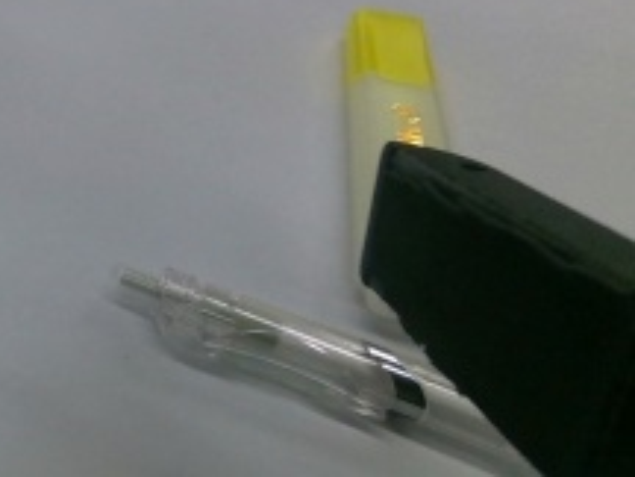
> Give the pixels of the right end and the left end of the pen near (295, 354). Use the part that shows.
(537, 456) and (116, 279)
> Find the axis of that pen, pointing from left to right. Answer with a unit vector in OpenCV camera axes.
(0.94, 0.32, 0.06)
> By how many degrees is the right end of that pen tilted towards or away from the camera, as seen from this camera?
Away by 5 deg.
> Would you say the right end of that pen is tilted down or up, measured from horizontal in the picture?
Down.
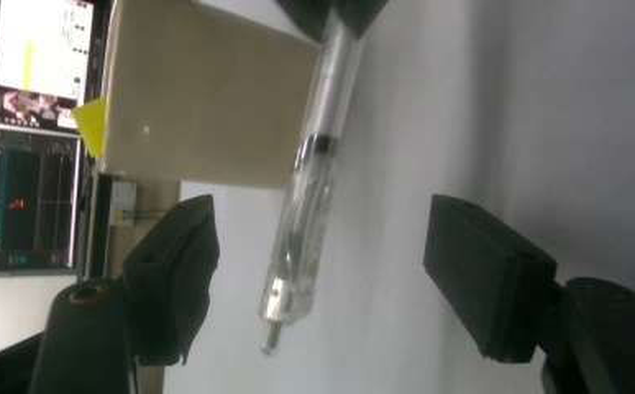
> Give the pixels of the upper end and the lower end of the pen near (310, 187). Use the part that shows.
(348, 13) and (273, 355)
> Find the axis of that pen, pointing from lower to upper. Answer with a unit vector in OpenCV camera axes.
(0.22, -0.98, 0.02)
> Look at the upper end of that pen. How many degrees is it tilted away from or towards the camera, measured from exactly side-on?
Away by 3 deg.
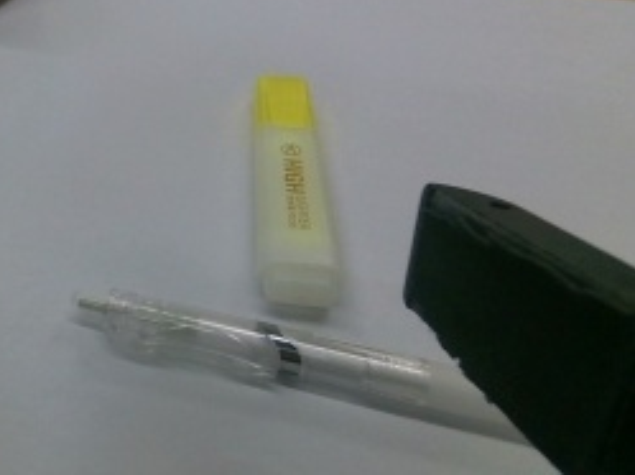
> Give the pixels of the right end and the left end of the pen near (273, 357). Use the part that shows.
(530, 416) and (75, 310)
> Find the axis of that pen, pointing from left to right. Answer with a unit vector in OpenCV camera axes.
(0.99, 0.15, 0.06)
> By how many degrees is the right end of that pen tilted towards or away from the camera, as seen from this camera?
Away by 1 deg.
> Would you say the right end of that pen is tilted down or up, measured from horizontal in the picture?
Down.
